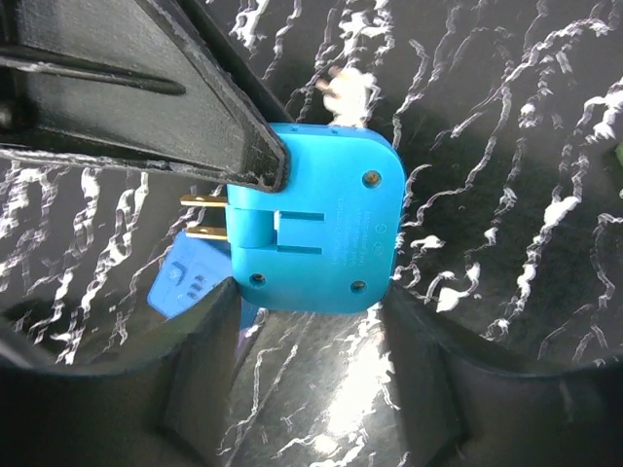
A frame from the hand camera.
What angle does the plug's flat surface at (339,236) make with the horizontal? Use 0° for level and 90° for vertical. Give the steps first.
Normal (right, down, forward): [-0.07, 0.45, -0.89]
Up: [-0.23, -0.06, -0.97]
Result: 32 degrees
